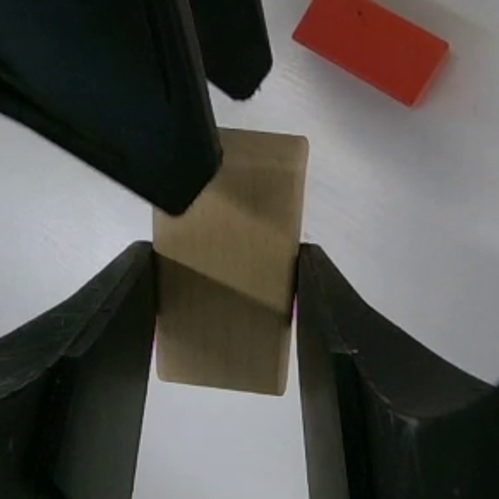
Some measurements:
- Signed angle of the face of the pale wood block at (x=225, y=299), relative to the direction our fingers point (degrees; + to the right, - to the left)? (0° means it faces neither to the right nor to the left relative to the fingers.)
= -7
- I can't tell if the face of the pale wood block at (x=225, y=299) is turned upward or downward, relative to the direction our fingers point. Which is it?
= up
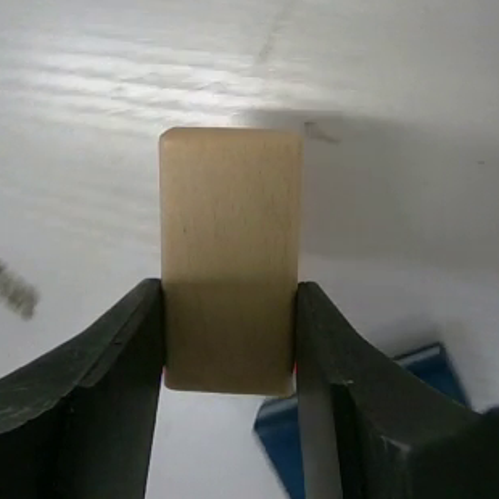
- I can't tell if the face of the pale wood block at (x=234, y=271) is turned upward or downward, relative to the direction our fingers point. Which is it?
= up
